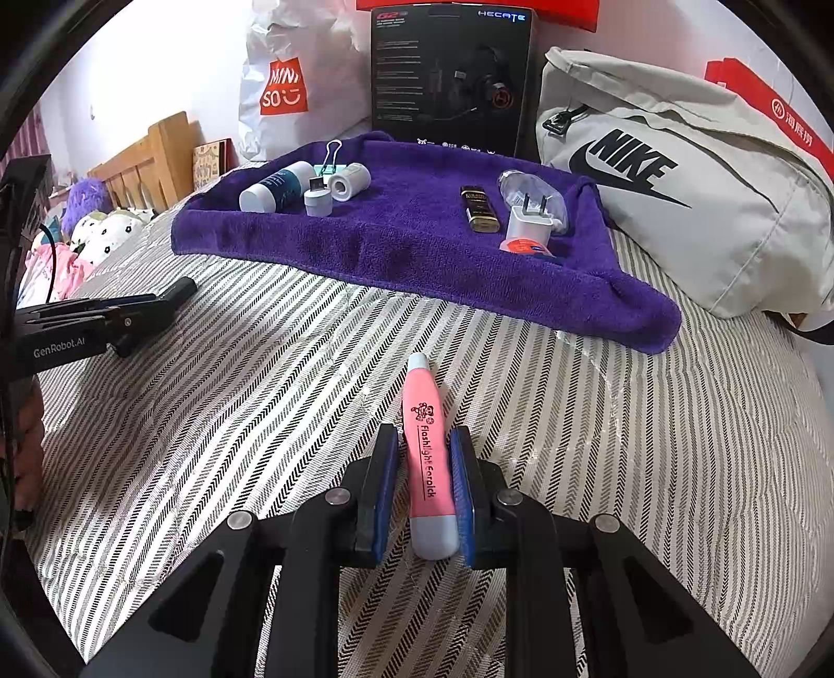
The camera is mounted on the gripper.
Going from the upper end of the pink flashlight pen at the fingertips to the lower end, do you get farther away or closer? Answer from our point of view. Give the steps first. Ends: lower (437,559); upper (416,352)
Axis, upper to lower (right, down, forward): [0.08, 0.77, -0.64]
Result: closer
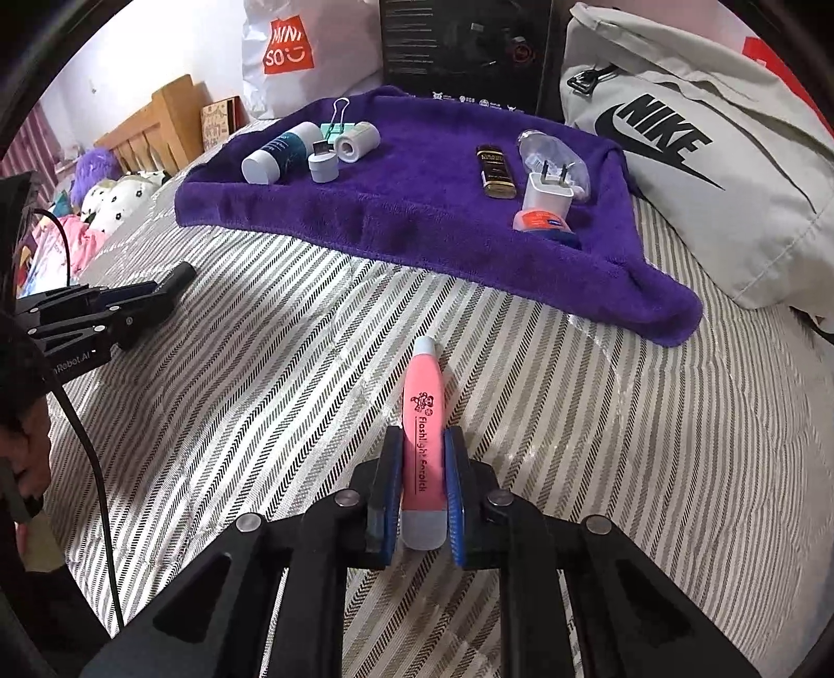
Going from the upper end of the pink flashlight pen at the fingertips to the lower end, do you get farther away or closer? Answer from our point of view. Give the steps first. Ends: lower (424,550); upper (421,336)
Axis, upper to lower (right, down, forward): [0.00, 0.82, -0.57]
Result: closer
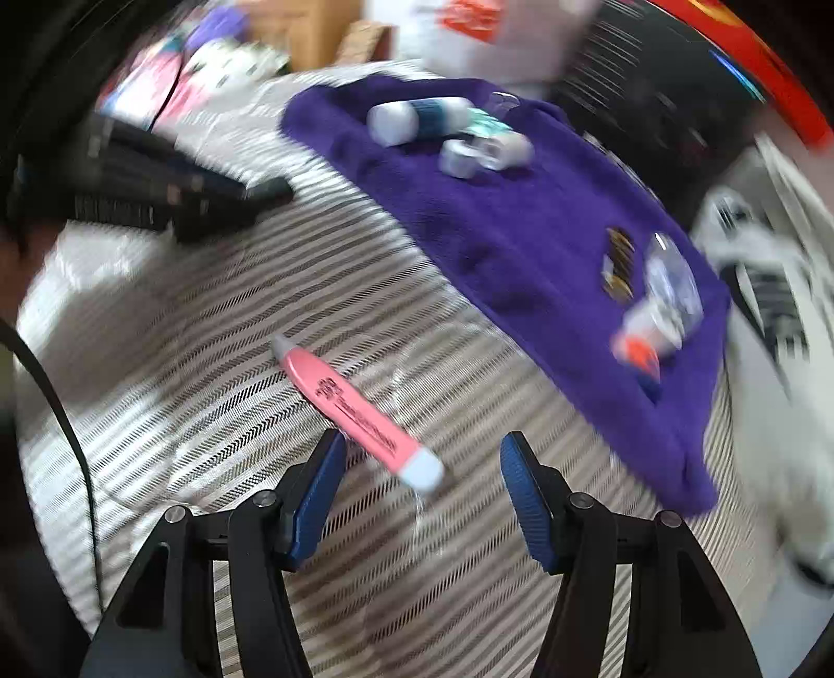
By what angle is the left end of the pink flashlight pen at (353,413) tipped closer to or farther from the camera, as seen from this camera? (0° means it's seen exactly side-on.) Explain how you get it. Ends: left (273,337); right (439,484)
Axis, right to left (right, down, forward): [-0.77, -0.60, 0.22]
Result: farther from the camera by 15°
